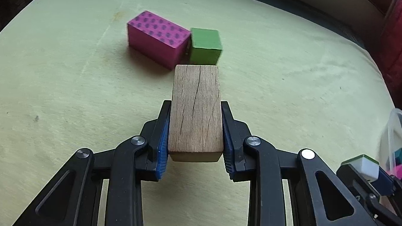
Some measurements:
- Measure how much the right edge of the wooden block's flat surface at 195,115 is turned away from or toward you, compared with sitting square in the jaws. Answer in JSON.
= {"direction": "away", "degrees": 1}
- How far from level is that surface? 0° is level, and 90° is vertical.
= 10 degrees
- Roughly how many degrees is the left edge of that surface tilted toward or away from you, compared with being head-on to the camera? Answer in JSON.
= {"direction": "toward", "degrees": 2}
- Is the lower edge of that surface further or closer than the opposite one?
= closer
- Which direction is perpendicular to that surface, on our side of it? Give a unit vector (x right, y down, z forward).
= [0.06, -0.41, -0.91]
